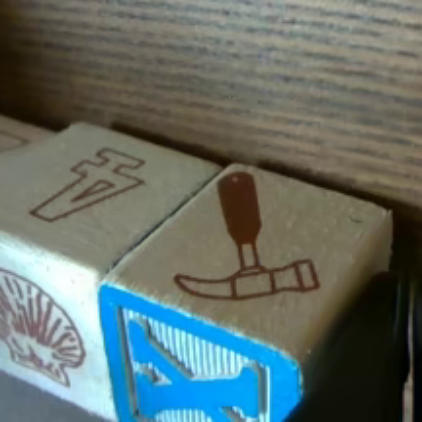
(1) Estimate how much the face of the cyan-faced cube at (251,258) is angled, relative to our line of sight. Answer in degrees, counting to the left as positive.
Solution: 6
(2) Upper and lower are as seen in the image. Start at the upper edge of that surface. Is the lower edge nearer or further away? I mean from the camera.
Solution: Nearer
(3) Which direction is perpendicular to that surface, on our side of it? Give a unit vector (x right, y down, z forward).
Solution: x=-0.10, y=-0.76, z=-0.65
